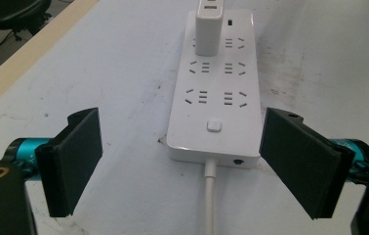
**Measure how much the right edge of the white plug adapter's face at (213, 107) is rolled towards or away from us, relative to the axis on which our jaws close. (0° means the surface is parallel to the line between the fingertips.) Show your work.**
Normal (right, down, forward): (-0.03, -0.53, -0.85)
Line between the fingertips: (0.99, 0.00, 0.10)
Result: towards us by 7°

